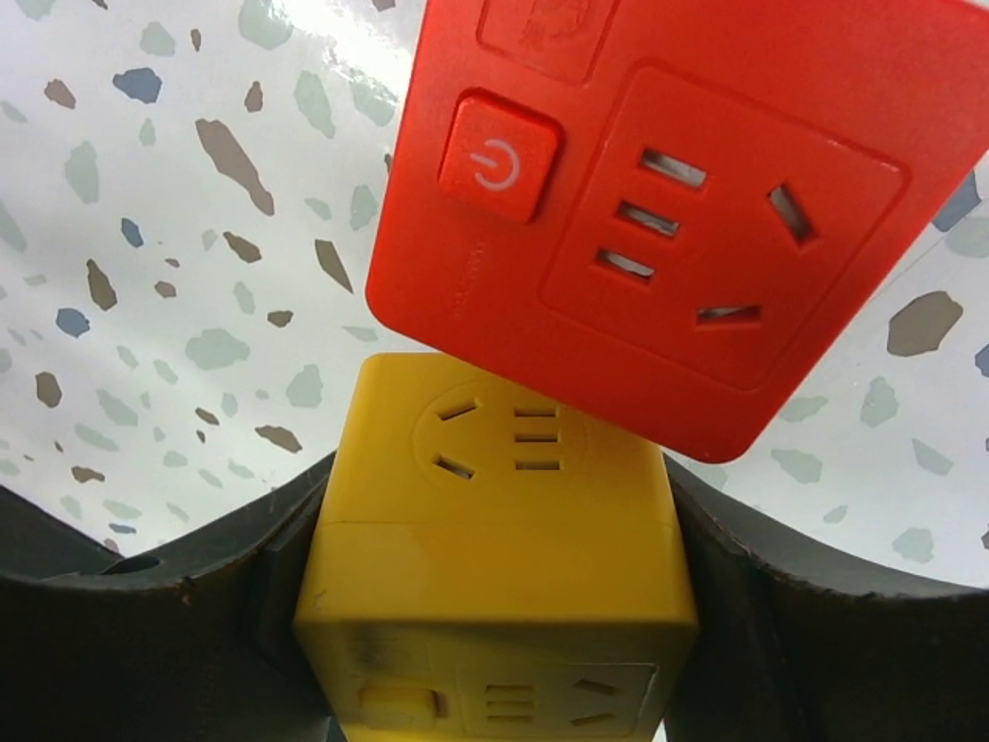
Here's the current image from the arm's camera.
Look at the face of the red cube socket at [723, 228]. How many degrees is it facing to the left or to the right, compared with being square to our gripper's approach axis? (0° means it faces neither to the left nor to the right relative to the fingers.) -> 14° left
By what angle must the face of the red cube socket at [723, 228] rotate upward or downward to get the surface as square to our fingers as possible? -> turn it 17° down
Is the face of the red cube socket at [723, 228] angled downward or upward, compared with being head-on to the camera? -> down
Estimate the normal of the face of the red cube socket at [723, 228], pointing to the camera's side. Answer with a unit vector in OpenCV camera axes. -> [-0.25, 0.52, -0.82]
